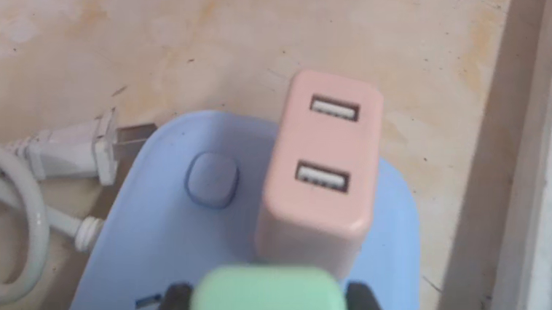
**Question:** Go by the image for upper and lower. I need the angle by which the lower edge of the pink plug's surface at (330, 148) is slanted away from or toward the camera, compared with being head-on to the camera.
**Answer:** 27° toward the camera

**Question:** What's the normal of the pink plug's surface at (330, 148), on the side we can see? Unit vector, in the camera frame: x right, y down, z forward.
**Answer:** [0.05, -0.44, -0.90]

